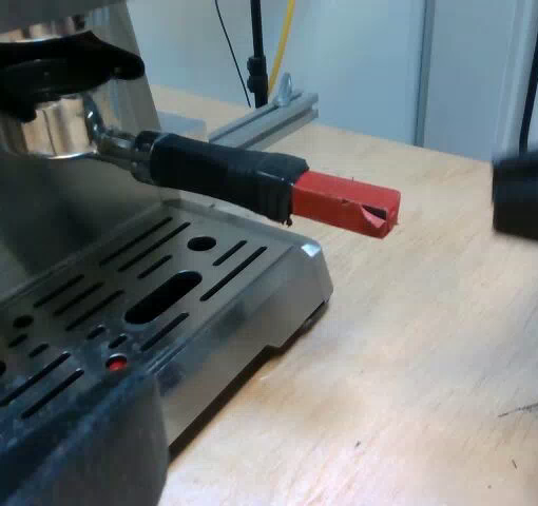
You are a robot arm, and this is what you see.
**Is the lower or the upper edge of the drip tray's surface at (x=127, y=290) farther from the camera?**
Upper

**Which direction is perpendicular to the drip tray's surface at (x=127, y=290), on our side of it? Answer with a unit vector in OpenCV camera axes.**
[-0.06, -0.84, -0.55]

